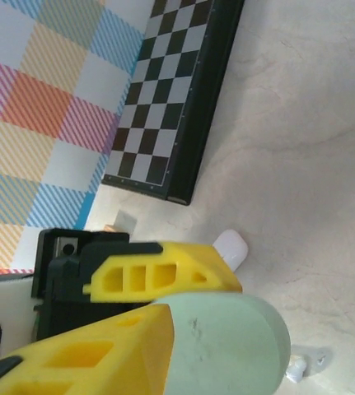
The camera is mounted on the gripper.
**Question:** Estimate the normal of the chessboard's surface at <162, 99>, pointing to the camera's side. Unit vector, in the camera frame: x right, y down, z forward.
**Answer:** (-0.74, -0.20, -0.64)

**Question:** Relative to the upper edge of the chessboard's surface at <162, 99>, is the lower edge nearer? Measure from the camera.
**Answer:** Yes.

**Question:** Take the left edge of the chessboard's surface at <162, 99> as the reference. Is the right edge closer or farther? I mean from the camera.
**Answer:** Closer.

